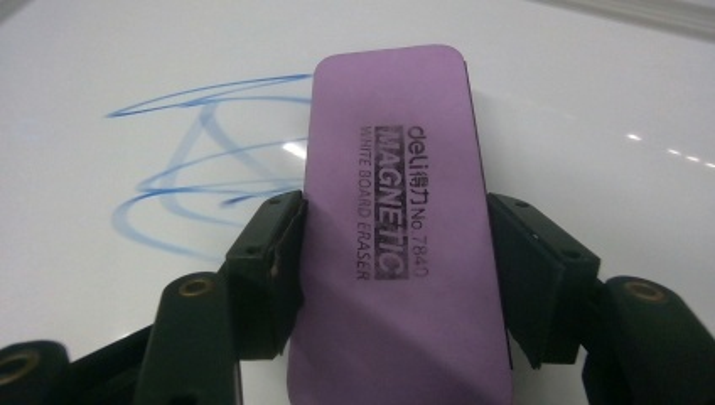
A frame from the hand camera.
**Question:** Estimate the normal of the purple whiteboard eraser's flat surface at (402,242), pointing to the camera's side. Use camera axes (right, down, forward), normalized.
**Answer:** x=-0.14, y=-0.37, z=-0.92

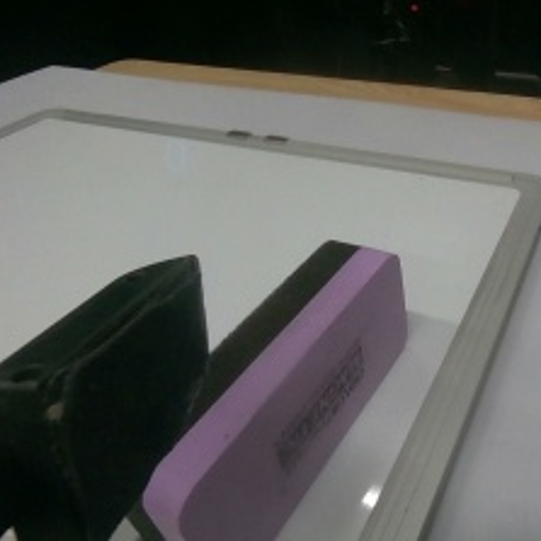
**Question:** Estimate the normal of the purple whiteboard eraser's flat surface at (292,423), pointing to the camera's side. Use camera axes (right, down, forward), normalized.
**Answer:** x=0.74, y=0.20, z=-0.64

